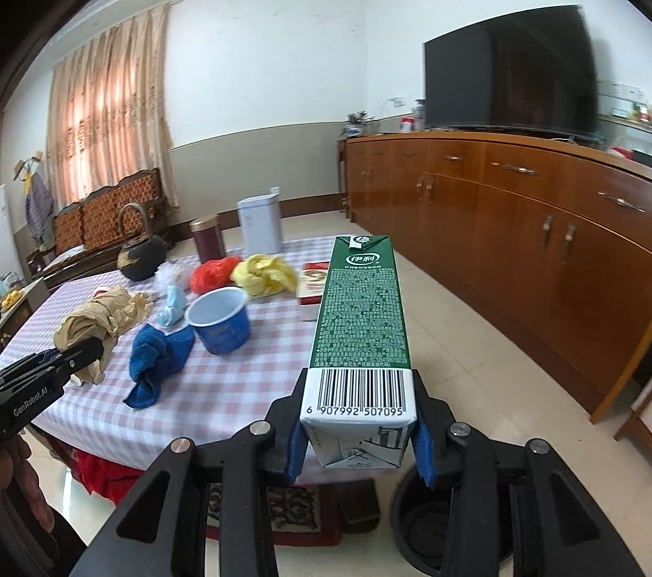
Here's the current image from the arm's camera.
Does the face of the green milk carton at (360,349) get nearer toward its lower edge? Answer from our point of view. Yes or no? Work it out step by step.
Normal (right, down, forward): [-0.09, -0.80, -0.59]
Result: Yes
